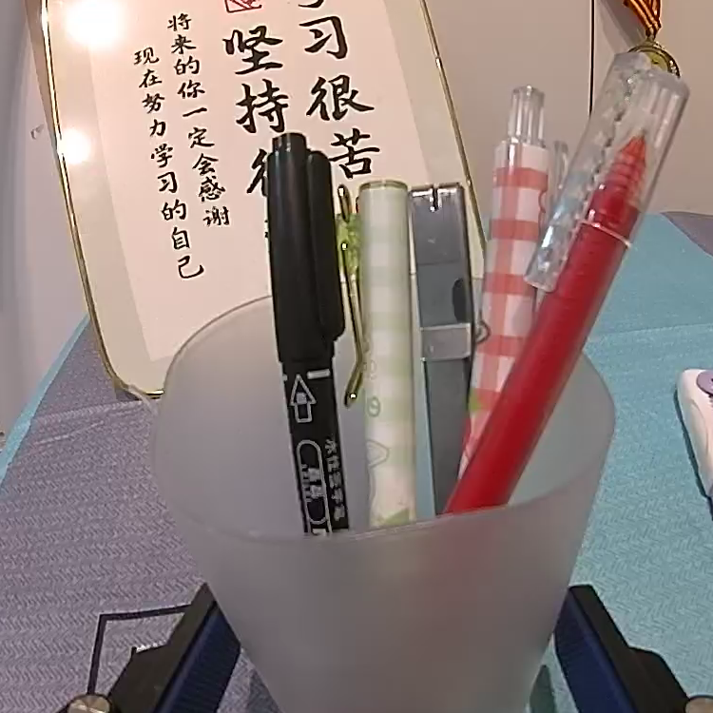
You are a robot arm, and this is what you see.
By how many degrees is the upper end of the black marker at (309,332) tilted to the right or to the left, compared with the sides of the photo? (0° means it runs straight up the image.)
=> 3° to the left
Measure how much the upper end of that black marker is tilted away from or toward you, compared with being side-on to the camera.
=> 4° toward me
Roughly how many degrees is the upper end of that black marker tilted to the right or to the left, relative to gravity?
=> 6° to the right
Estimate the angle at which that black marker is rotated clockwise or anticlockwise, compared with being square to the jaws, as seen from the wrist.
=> 3° anticlockwise
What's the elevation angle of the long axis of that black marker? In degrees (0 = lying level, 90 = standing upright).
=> 64°
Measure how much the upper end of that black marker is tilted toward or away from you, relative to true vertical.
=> 26° away from me
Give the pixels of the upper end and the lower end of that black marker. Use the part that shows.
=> (301,132) and (324,533)
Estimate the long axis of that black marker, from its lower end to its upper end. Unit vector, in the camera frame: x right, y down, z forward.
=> (-0.05, -0.99, -0.11)
